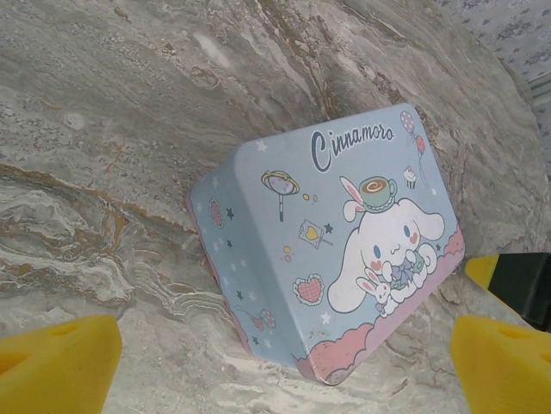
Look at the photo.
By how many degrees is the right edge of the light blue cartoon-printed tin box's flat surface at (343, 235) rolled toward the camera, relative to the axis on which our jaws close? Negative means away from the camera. -35
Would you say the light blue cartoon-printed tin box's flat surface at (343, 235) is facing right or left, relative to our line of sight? right
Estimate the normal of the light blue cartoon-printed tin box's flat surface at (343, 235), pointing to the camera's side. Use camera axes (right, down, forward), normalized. (0.55, -0.18, -0.81)
